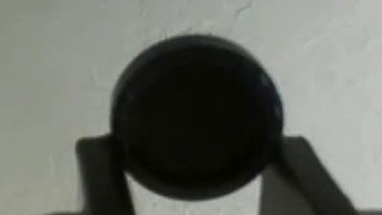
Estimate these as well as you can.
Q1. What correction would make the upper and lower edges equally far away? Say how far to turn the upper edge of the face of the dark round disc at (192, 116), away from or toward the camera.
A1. Turn it 3 deg away from the camera

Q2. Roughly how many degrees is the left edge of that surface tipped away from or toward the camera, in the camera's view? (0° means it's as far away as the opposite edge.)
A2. 7 deg toward

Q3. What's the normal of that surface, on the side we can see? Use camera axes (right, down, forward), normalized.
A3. [0.11, 0.04, -0.99]

